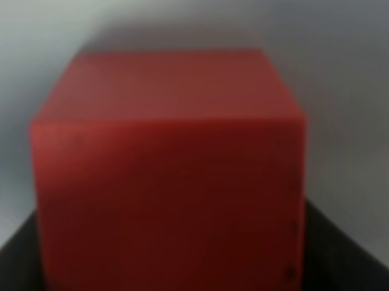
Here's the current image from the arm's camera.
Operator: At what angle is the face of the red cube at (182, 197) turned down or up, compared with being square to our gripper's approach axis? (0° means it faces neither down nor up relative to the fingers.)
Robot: up by 4°
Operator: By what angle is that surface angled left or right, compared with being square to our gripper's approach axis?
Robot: left by 3°
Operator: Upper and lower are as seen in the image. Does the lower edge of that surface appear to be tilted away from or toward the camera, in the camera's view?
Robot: away
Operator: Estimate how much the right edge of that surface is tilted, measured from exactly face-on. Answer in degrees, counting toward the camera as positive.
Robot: -3
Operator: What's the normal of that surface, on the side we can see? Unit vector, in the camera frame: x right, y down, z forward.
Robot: x=0.06, y=0.44, z=-0.90
